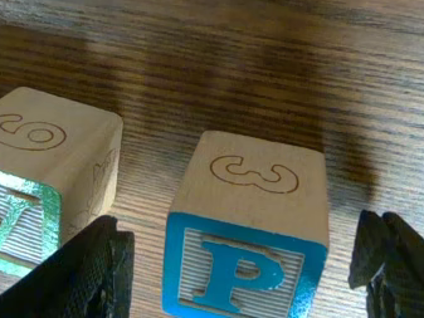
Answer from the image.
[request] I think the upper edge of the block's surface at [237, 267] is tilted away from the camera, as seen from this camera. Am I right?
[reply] no
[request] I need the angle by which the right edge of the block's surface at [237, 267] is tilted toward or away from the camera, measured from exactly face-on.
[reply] 12 deg toward the camera
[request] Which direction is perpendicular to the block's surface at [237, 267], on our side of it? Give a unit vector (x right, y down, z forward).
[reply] (-0.19, 0.52, -0.83)
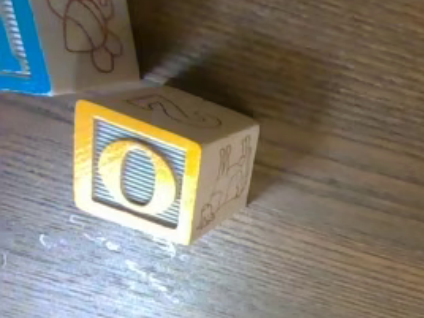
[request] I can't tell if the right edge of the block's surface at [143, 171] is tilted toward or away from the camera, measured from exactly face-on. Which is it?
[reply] toward the camera
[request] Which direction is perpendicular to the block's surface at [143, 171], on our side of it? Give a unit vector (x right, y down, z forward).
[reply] (-0.50, 0.27, -0.82)
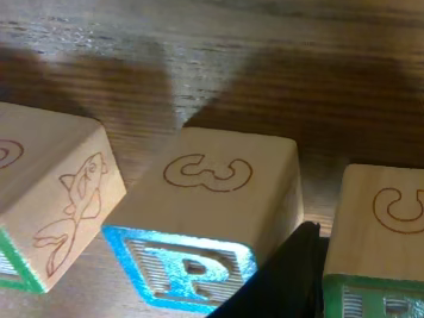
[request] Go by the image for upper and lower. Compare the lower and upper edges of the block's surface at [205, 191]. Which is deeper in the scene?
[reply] the upper edge
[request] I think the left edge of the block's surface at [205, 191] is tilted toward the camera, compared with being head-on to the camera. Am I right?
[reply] no
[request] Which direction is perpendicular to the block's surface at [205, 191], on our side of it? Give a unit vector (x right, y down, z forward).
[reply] (-0.15, -0.70, -0.70)
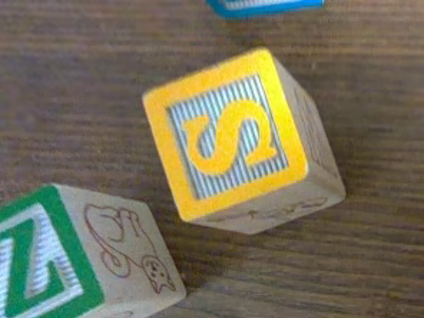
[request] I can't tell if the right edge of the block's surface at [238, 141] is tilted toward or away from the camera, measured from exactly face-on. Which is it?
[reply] toward the camera
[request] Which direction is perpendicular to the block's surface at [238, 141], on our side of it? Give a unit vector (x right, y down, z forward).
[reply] (-0.46, -0.23, -0.86)
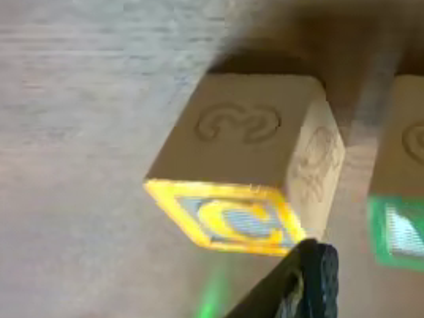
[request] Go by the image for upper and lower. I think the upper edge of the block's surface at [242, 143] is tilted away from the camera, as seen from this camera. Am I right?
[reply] yes
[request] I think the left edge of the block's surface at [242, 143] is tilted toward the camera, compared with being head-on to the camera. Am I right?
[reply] no
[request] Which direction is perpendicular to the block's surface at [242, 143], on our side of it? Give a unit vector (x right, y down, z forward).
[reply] (-0.40, -0.54, -0.75)
